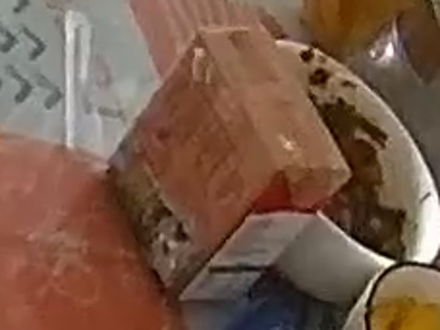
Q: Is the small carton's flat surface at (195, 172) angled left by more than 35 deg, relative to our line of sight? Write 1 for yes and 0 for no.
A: 1
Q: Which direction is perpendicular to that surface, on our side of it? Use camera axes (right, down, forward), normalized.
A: (-0.70, 0.04, -0.71)
